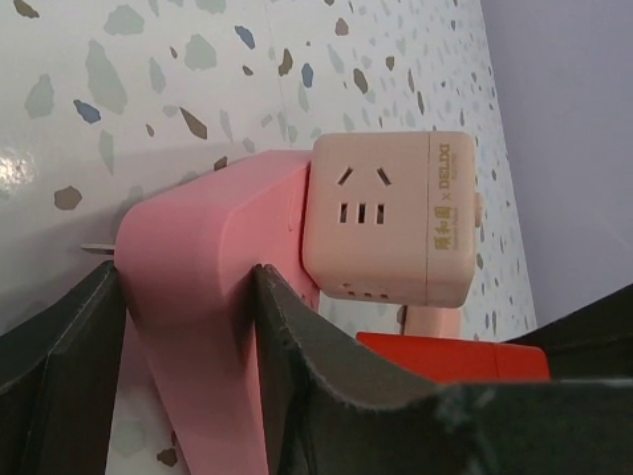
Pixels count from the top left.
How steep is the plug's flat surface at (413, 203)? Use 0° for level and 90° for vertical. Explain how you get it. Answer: Normal (right, down, forward): x=-0.18, y=-0.30, z=-0.94
Up: x=0.86, y=-0.07, z=-0.51
Result: 70°
